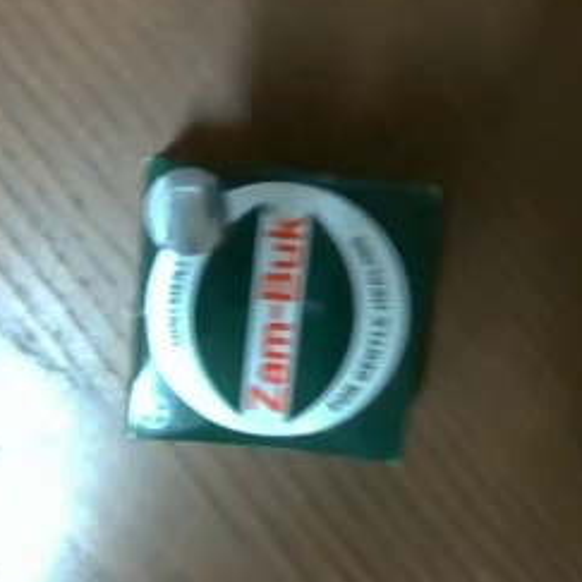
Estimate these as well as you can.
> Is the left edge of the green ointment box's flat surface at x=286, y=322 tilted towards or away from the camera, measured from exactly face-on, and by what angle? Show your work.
Normal (right, down, forward): x=0.04, y=0.14, z=-0.99
Result: 2° towards the camera
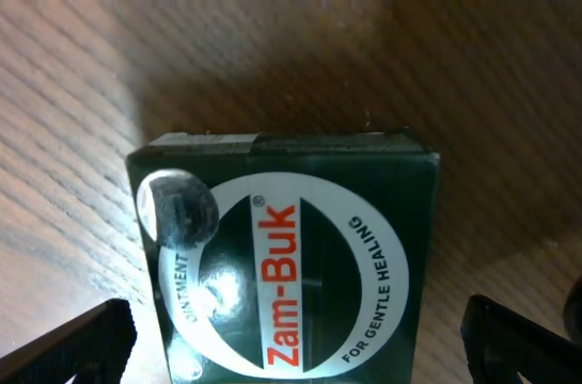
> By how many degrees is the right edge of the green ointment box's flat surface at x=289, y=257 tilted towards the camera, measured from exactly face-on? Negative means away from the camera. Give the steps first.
Normal (right, down, forward): x=-0.03, y=0.36, z=-0.93
Result: 2
